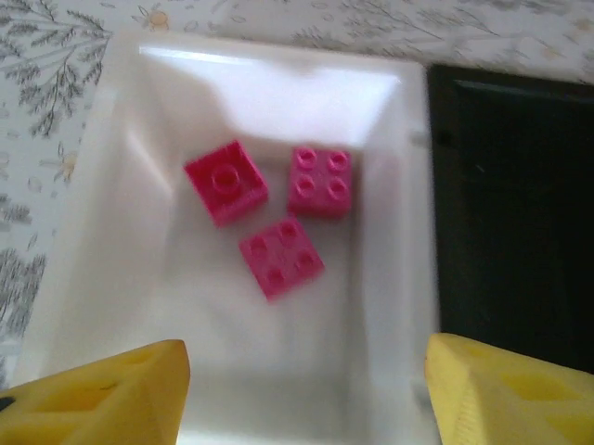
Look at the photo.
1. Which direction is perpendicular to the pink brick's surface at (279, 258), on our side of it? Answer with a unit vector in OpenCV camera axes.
(0.08, -0.25, -0.97)
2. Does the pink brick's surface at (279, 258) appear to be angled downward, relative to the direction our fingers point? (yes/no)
No
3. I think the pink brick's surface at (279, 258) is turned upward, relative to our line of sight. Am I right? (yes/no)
Yes
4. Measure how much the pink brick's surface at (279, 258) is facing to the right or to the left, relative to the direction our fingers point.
8° to the right
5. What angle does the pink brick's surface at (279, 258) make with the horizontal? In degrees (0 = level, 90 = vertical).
2°
